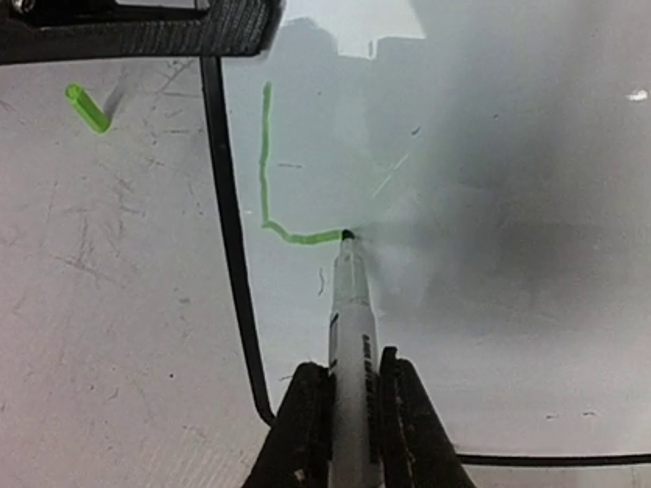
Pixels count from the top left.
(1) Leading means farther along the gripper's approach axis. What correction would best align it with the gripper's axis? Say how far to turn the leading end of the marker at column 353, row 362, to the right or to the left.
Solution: Turn it to the right by 1 deg.
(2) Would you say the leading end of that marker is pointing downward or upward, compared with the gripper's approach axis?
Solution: Downward.
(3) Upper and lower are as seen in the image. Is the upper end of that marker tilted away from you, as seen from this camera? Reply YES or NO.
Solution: YES
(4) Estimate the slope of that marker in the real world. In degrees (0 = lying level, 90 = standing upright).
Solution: 42 deg.
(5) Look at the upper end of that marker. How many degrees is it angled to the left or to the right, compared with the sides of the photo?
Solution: To the left by 1 deg.
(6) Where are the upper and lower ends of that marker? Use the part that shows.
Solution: column 350, row 237 and column 356, row 487
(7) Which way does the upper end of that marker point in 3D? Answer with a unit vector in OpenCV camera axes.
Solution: x=0.04, y=-0.44, z=0.90
